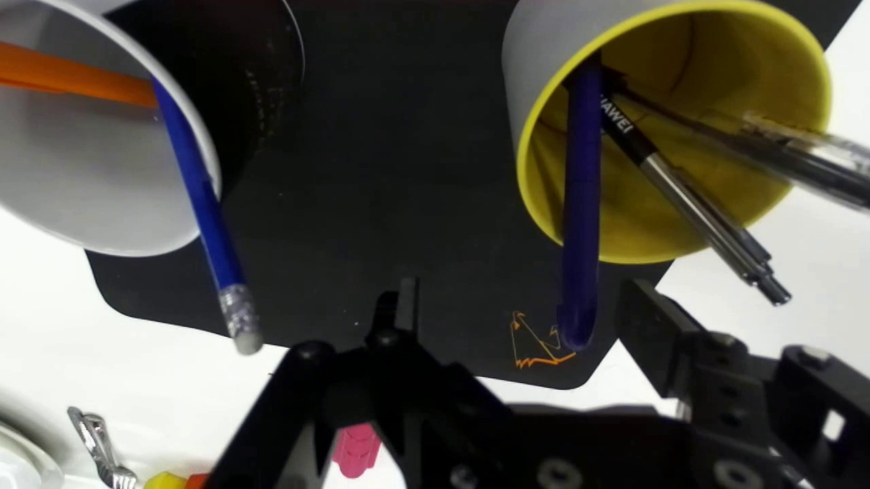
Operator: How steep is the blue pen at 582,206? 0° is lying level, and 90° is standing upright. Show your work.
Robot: Ends: upper 589,54; lower 577,350
Axis, lower to upper (right, down, forward): x=0.10, y=-0.97, z=0.20
Up: x=-0.08, y=0.66, z=-0.75
Result: 53 degrees.
